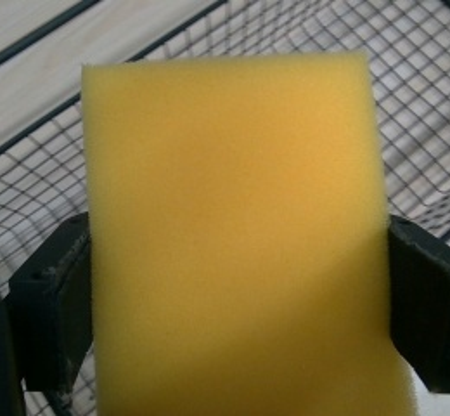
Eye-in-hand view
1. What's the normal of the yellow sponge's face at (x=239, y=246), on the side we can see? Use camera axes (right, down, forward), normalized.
(0.10, -0.05, -0.99)
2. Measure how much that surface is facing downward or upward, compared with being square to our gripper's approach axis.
20 deg upward
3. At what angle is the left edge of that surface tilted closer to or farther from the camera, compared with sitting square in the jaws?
2 deg closer to the camera
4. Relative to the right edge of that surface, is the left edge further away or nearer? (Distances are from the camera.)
nearer
